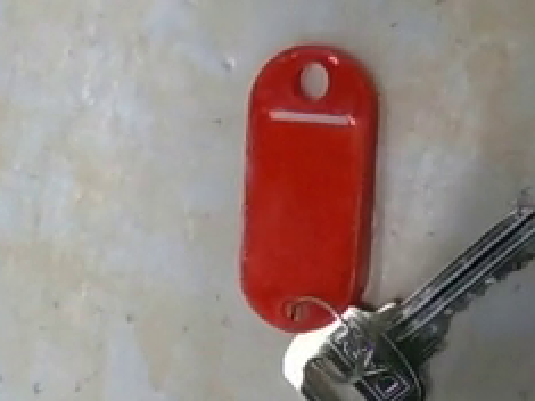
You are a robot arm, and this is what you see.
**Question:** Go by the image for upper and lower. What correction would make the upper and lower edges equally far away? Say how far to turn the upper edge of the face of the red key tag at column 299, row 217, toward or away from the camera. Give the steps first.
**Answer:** Normal (right, down, forward): x=-0.37, y=0.10, z=-0.92
Result: turn it away from the camera by 7 degrees

